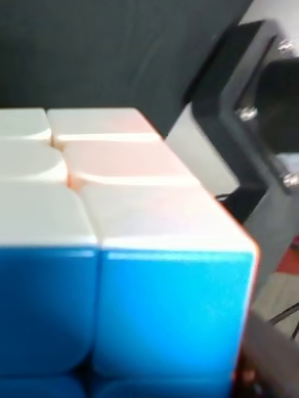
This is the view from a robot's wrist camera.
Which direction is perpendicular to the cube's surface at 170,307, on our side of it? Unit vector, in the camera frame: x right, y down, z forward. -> x=0.24, y=0.38, z=-0.89
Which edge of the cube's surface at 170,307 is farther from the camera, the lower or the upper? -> lower
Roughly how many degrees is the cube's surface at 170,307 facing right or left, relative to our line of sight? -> 17 degrees right
